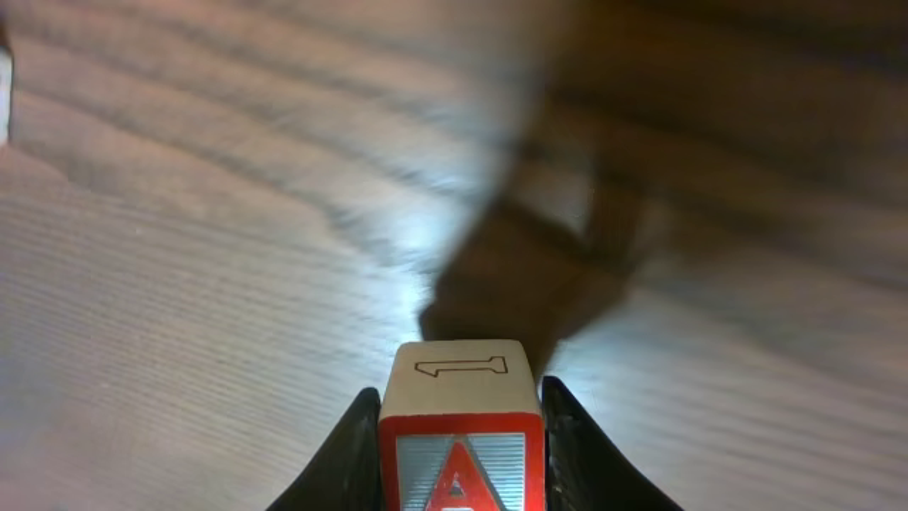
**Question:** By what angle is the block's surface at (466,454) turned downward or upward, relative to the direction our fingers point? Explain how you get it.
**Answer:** Normal (right, down, forward): (0.01, 0.18, -0.98)
Fingers: (0.00, -0.42, 0.91)
Result: up by 14°

